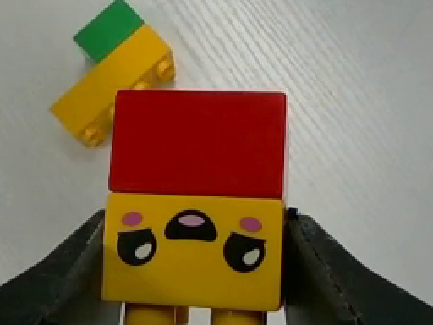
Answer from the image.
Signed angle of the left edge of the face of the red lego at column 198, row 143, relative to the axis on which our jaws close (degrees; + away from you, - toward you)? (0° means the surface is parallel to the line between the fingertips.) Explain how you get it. Normal (right, down, forward): [-0.09, -0.15, -0.98]
Line between the fingertips: [1.00, -0.01, 0.00]
Result: 5
